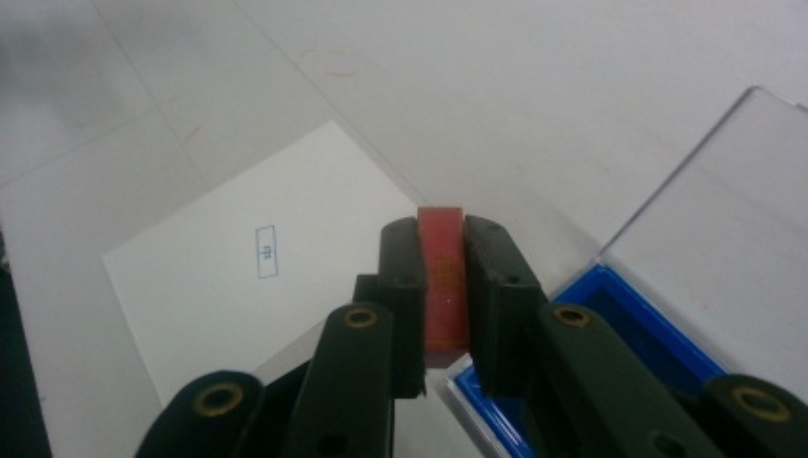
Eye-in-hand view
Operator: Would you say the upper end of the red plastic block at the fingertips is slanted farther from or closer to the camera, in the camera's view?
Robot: farther
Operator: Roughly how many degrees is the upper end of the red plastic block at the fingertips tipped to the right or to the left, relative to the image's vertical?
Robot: left by 3 deg
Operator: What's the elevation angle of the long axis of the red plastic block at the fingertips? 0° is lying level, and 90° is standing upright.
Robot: 1 deg
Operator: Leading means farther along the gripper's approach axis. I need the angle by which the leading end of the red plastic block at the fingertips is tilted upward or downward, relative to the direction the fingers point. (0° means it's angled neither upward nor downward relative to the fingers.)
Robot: up by 43 deg
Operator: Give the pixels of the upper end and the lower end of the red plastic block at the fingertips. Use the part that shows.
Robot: (440, 208) and (449, 367)
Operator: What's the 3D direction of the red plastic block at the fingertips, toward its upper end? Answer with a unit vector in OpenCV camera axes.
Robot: x=-0.01, y=-0.87, z=0.49
